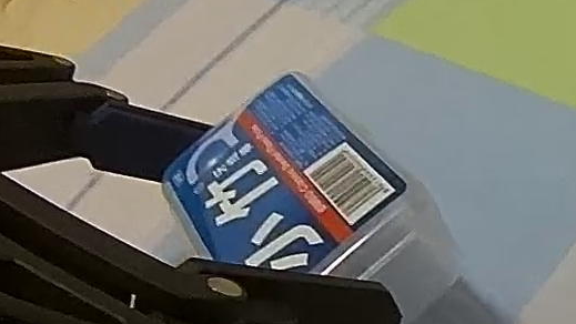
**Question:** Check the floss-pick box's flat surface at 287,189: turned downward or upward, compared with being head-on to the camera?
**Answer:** up

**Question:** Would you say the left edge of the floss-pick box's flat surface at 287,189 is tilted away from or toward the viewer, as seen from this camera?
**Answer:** away

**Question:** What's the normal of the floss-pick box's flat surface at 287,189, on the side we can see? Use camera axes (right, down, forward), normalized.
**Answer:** x=-0.46, y=-0.68, z=-0.57

